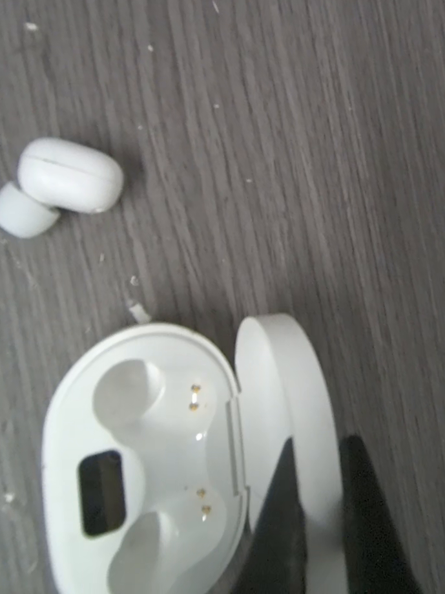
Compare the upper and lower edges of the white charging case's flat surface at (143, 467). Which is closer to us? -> upper
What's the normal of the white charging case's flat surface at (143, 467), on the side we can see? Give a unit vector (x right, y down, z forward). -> [0.11, 0.08, -0.99]
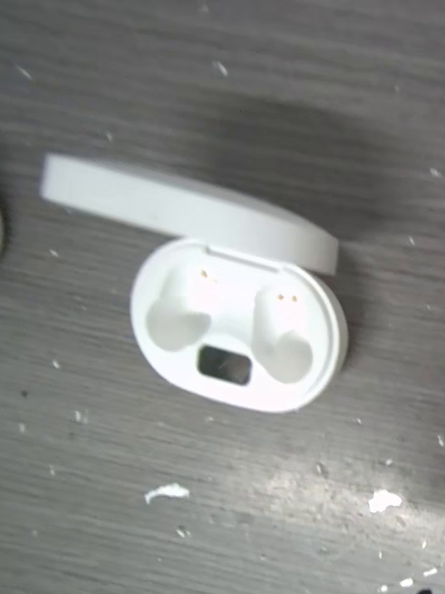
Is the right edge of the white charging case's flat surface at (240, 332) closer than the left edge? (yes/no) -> yes
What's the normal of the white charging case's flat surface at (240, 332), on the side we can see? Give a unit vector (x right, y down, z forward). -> [-0.57, 0.06, -0.82]
